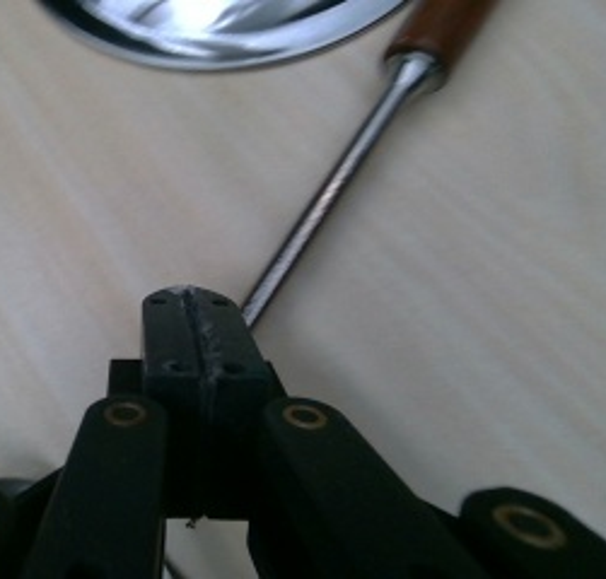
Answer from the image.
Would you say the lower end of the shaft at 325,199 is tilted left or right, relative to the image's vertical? Left.
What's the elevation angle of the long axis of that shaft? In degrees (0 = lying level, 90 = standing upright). 2 degrees.
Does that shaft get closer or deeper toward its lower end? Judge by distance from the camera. Closer.
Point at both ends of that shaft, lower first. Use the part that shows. 243,322 and 423,53
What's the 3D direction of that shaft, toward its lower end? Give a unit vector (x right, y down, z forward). (-0.52, 0.82, -0.24)
